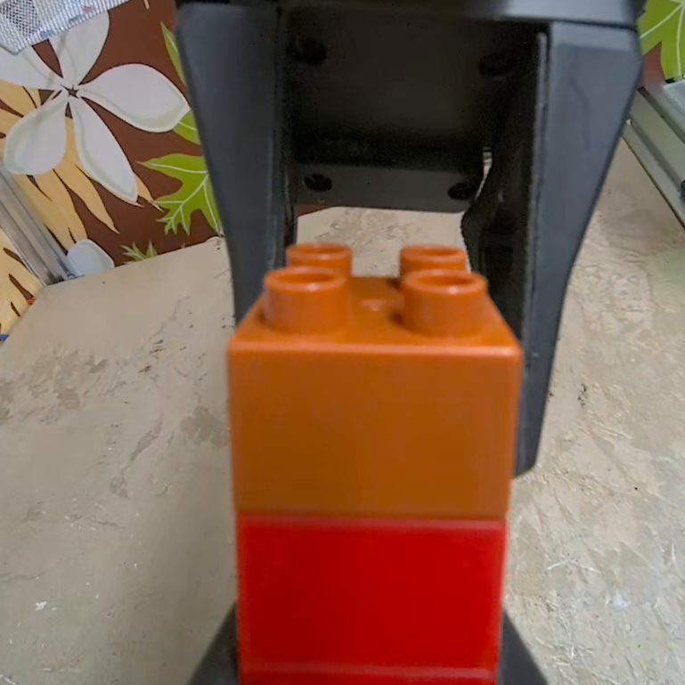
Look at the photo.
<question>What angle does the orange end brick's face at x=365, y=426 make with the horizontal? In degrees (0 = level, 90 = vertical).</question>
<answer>68°</answer>
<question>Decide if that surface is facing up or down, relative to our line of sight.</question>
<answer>down</answer>
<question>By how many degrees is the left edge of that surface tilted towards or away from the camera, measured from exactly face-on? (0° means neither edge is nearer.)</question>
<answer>2° away</answer>
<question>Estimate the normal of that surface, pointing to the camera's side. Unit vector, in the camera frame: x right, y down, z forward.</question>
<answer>(-0.07, 0.30, -0.95)</answer>
